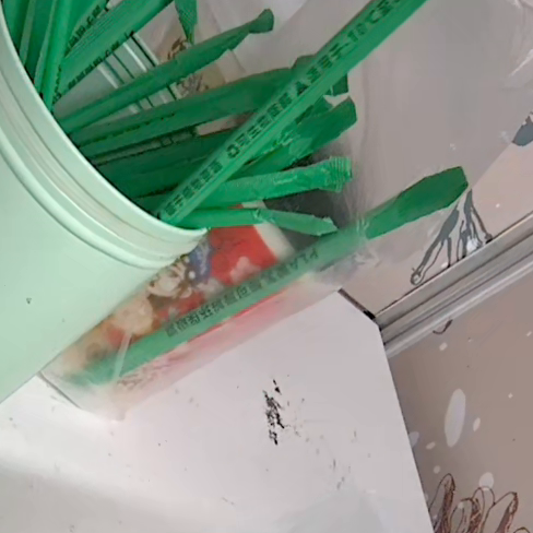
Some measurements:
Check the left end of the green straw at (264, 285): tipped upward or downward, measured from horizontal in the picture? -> down
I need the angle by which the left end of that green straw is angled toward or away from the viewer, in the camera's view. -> away by 28 deg
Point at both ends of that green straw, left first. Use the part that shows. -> (82, 385) and (464, 175)
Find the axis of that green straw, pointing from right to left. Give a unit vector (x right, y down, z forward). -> x=-0.81, y=0.40, z=0.43
